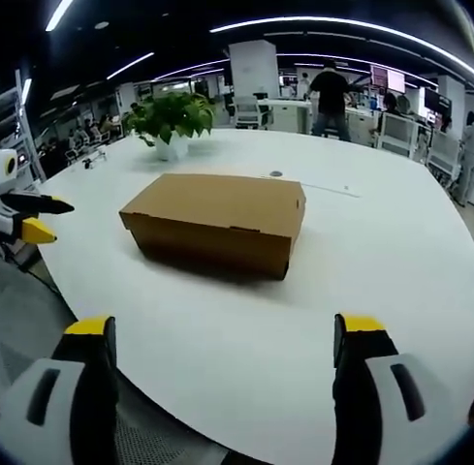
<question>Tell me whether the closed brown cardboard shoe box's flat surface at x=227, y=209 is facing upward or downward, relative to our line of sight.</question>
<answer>Up.</answer>
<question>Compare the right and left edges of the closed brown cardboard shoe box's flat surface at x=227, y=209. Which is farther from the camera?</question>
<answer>Left.</answer>
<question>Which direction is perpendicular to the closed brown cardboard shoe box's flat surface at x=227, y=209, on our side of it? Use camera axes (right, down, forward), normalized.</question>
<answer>[-0.07, -0.76, -0.65]</answer>
